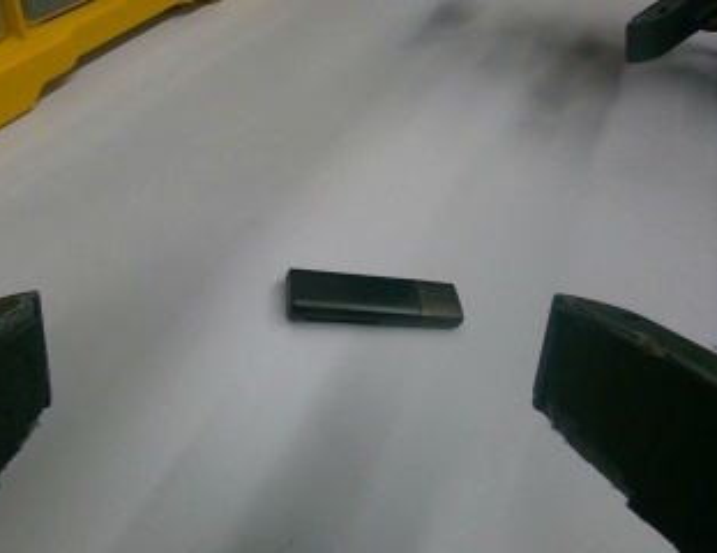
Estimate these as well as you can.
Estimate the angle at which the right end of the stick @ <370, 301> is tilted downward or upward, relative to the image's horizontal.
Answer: 5 degrees down
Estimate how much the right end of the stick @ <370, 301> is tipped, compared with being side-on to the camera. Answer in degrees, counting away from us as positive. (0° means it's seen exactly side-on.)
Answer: 20
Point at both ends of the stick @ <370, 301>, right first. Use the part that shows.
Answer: <463, 310> and <284, 293>
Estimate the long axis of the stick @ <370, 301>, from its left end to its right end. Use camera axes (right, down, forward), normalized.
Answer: (0.94, 0.10, 0.31)
